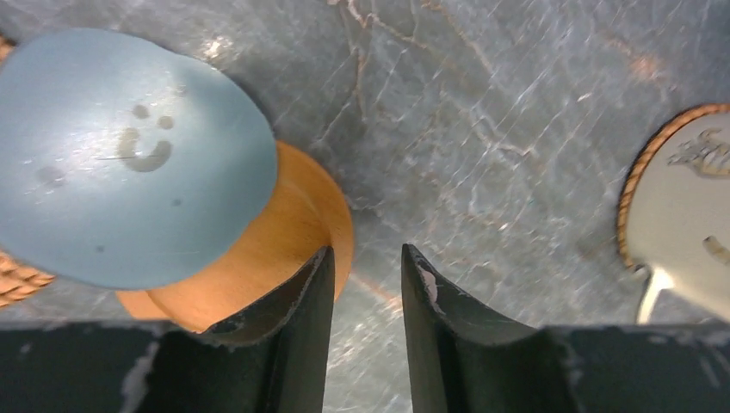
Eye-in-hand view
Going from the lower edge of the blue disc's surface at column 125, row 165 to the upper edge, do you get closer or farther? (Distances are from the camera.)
Closer.

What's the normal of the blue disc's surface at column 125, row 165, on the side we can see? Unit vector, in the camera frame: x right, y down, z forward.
(0.30, 0.25, -0.92)

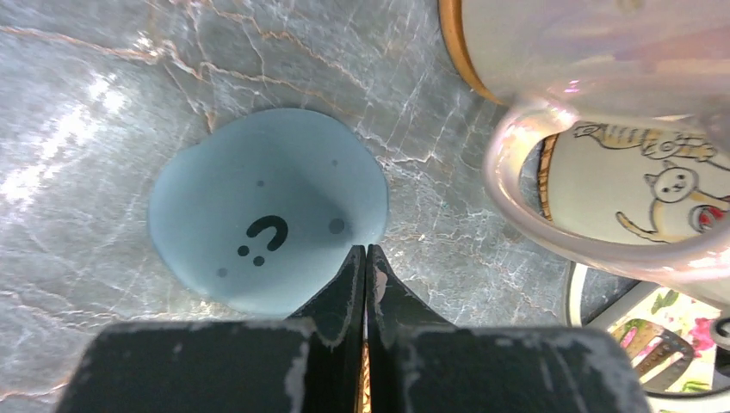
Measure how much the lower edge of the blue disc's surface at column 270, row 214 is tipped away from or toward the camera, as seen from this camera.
18 deg away.

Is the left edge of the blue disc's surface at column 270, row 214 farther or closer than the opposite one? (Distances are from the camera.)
Closer.

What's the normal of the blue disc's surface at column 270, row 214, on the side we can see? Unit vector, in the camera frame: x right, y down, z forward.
(0.40, 0.29, -0.87)

